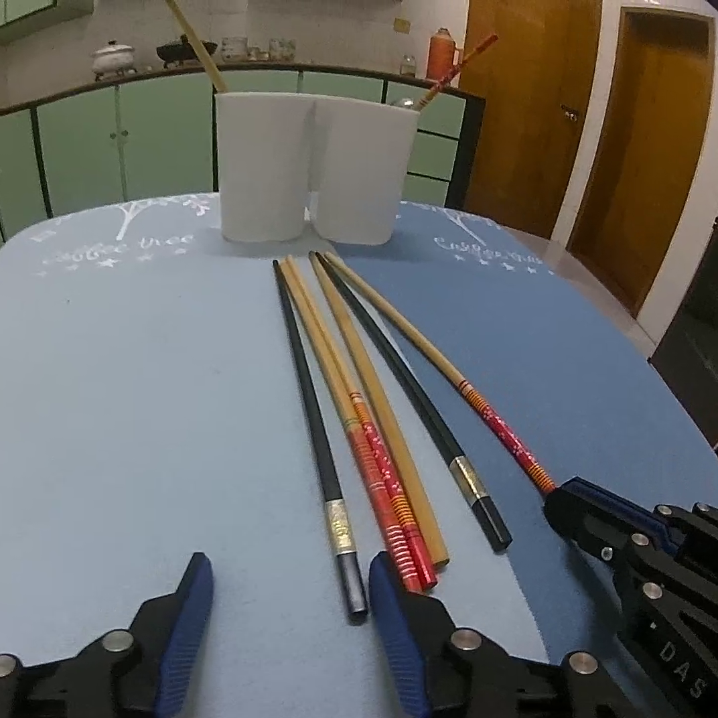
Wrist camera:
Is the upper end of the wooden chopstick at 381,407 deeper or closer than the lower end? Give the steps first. Ends: upper 310,252; lower 441,566
Axis, lower to upper (right, down, forward): [-0.26, -0.61, 0.74]
Result: deeper
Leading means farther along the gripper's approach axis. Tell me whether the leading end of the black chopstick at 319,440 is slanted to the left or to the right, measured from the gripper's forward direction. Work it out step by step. Ends: upper 274,260; lower 360,621
Axis, lower to upper (right, down, forward): [-0.25, -0.60, 0.76]
Fingers: [-0.17, -0.03, 0.98]
Result: to the left
